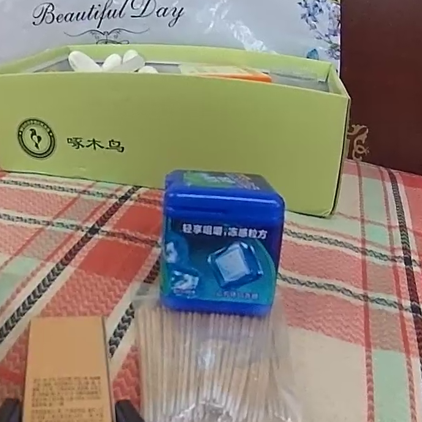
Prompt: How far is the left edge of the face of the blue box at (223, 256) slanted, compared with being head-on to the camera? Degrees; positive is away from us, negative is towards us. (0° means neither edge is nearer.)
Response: -5

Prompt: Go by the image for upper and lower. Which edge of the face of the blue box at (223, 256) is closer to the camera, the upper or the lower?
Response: the upper edge

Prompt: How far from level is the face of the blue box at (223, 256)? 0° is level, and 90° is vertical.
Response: 79 degrees

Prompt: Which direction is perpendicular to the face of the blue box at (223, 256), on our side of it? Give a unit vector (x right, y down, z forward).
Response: x=0.06, y=0.28, z=-0.96

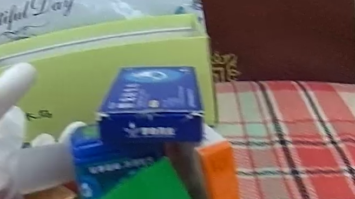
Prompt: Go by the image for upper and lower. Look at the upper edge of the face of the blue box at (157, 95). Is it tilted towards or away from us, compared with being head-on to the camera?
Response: away from us

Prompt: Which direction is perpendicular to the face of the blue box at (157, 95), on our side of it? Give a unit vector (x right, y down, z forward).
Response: x=-0.04, y=-0.95, z=-0.31

